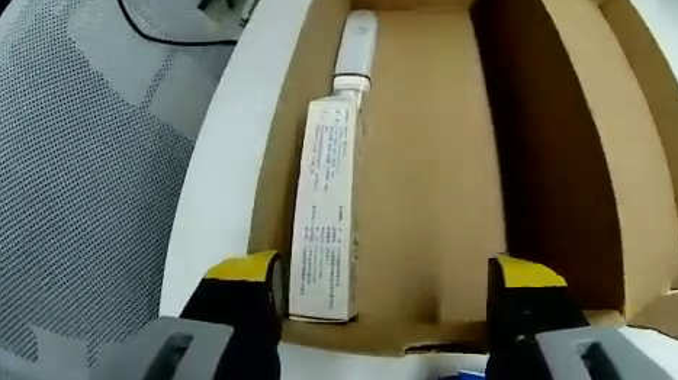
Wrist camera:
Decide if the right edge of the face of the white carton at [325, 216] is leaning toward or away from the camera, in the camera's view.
toward
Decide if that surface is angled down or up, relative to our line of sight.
up
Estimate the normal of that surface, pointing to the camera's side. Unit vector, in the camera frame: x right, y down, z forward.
x=-0.15, y=-0.35, z=-0.93
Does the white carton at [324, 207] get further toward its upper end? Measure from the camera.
yes
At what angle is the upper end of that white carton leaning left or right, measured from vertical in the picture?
right by 3°
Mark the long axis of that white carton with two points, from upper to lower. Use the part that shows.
[334, 93] and [321, 321]
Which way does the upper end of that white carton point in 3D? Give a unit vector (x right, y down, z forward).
x=0.05, y=-0.94, z=0.34
